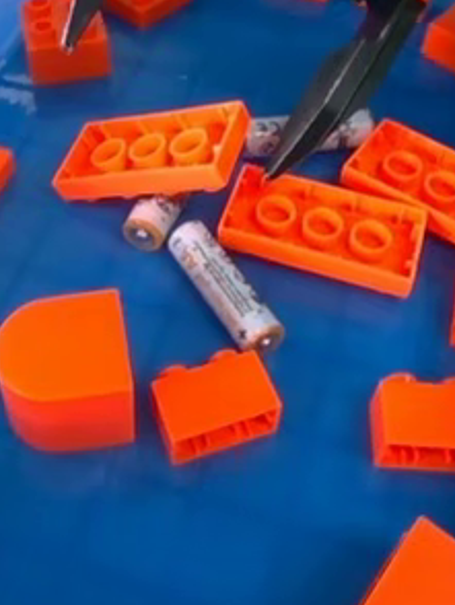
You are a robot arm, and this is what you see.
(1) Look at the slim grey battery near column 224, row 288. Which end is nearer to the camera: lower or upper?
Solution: The lower end.
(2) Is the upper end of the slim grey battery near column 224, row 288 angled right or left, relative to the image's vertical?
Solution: Left.
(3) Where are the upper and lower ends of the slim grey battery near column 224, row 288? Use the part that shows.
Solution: column 178, row 227 and column 271, row 350
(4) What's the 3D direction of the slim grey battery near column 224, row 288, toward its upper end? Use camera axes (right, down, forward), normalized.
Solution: x=-0.53, y=-0.71, z=0.46
